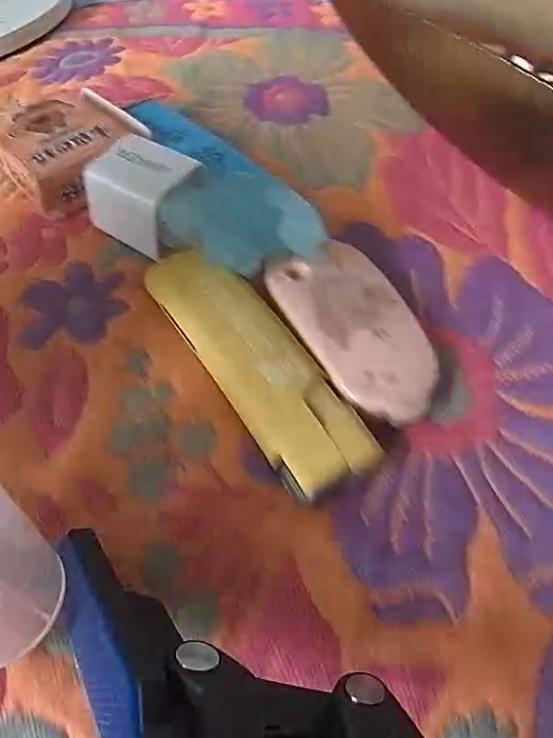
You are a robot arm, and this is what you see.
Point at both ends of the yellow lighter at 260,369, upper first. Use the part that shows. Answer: 167,251 and 343,493
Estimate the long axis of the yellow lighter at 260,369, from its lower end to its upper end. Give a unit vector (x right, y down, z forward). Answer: [-0.55, -0.70, 0.46]
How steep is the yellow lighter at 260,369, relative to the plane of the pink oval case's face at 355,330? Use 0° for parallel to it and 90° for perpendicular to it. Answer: 1°
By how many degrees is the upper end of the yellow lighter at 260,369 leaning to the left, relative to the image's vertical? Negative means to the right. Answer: 36
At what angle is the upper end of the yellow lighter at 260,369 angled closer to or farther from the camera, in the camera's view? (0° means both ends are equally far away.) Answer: 30° farther
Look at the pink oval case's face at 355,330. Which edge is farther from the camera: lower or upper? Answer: upper
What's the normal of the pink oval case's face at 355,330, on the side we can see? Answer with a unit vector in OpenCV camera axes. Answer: [0.07, -0.57, -0.82]
